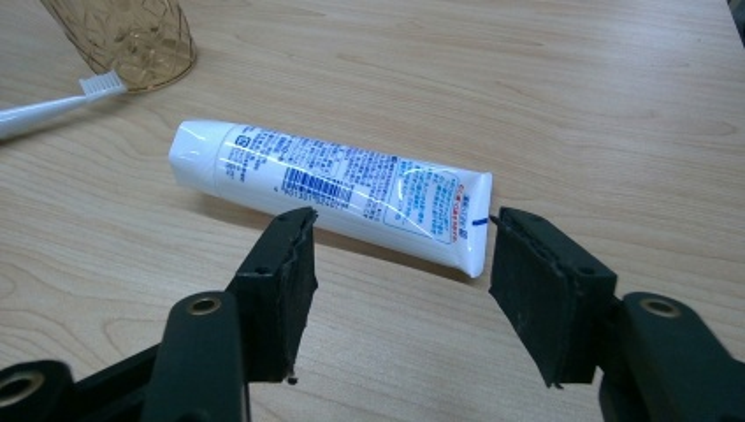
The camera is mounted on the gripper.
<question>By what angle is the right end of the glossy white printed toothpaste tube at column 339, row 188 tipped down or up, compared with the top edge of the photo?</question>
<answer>down by 15°</answer>
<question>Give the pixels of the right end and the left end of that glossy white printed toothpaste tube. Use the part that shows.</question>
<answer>column 494, row 229 and column 171, row 143</answer>
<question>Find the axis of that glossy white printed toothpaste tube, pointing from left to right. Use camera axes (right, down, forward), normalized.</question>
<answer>x=0.97, y=0.25, z=0.01</answer>
